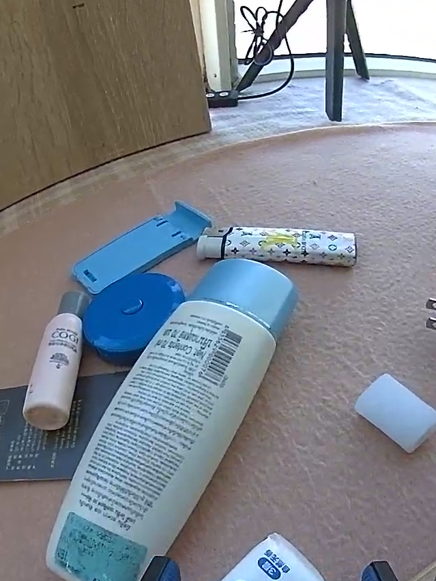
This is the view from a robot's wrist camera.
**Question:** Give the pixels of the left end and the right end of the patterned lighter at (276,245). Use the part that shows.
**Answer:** (196,244) and (357,252)

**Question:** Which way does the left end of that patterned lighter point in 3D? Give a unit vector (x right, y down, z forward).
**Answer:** (-0.98, -0.03, 0.20)

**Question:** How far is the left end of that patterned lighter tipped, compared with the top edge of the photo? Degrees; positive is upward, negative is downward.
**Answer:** 3

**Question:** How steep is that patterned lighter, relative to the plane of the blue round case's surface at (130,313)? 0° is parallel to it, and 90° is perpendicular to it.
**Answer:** 1 deg

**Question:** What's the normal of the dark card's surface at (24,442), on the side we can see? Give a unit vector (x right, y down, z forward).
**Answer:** (-0.09, -0.73, -0.67)

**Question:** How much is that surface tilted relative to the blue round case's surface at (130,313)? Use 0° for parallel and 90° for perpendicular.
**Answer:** 3 deg

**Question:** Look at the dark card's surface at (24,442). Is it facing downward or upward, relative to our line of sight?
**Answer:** upward

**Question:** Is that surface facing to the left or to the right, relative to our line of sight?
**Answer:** to the left

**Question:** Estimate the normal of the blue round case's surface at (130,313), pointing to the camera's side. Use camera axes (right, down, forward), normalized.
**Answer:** (-0.13, -0.71, -0.69)

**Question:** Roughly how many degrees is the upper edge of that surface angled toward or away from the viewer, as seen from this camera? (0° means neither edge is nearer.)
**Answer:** 44 deg away from the viewer

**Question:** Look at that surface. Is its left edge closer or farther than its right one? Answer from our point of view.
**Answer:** farther

